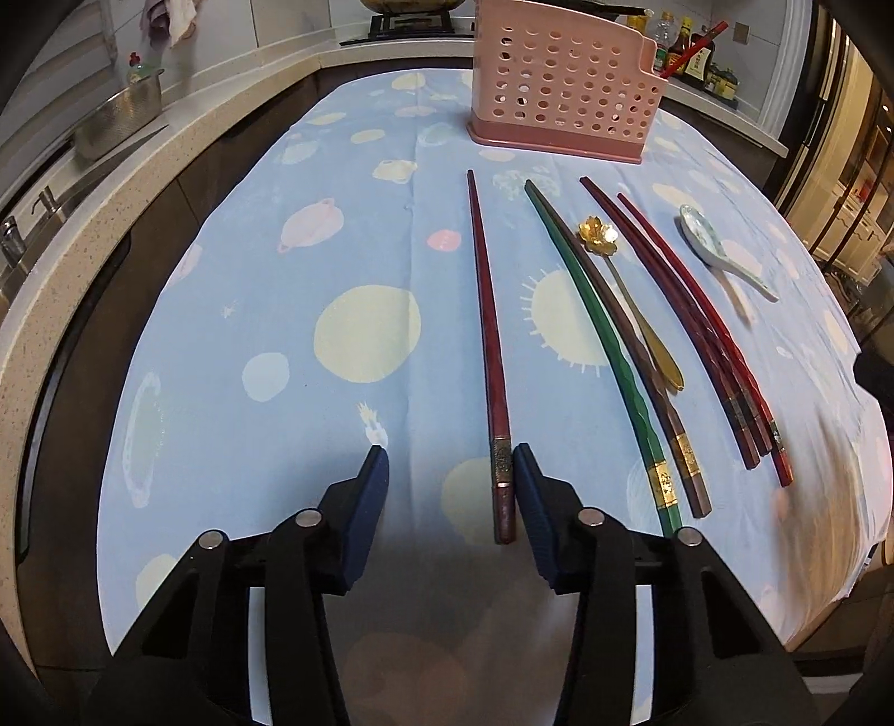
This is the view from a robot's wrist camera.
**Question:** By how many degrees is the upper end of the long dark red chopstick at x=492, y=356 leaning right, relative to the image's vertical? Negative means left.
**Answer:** -6

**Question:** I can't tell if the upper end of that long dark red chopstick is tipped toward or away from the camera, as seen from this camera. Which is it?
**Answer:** Away.

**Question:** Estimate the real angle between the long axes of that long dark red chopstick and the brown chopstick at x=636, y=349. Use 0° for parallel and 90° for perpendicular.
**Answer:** 12 degrees.

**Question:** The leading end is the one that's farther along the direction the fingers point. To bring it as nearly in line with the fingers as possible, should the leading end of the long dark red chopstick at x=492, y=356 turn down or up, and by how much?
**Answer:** Turn it 44 degrees down.

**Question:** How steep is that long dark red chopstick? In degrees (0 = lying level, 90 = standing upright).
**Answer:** 1 degree.

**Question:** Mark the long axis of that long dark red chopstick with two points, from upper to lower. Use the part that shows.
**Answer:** x=469, y=169 and x=506, y=544

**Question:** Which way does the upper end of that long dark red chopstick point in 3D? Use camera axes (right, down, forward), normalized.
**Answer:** (-0.01, -0.86, 0.51)

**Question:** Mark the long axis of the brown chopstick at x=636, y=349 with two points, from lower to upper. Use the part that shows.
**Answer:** x=703, y=517 and x=539, y=195

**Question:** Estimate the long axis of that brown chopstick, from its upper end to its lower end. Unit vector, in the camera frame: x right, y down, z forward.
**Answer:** (0.22, 0.85, -0.48)

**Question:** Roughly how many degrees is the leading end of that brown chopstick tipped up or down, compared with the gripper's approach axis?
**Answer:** 45 degrees up.

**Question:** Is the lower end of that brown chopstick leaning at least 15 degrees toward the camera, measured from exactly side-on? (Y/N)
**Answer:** Y

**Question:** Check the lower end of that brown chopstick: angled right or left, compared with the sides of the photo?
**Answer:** Right.

